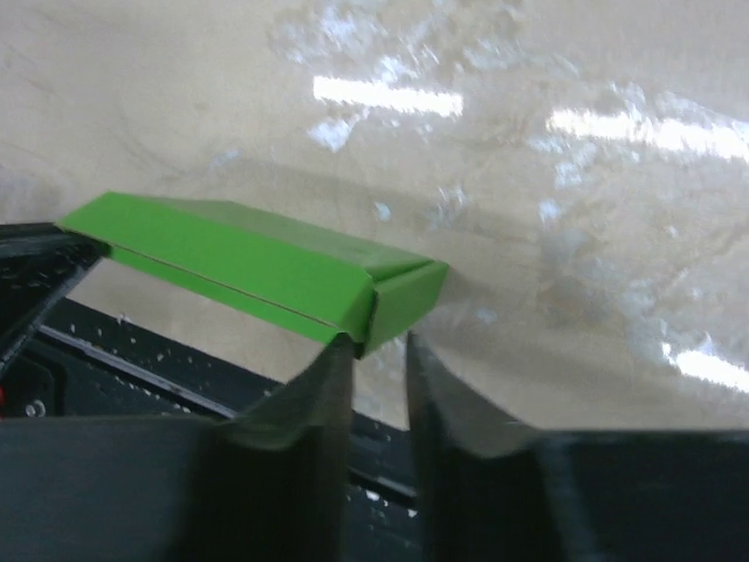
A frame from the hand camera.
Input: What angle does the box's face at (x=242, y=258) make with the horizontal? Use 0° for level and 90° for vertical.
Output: 48°
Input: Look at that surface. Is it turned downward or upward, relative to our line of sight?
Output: up
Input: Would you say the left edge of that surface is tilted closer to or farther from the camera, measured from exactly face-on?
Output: farther
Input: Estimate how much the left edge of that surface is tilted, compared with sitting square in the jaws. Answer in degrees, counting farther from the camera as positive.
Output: 7
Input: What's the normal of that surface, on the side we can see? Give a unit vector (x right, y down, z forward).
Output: x=-0.13, y=-0.62, z=-0.78
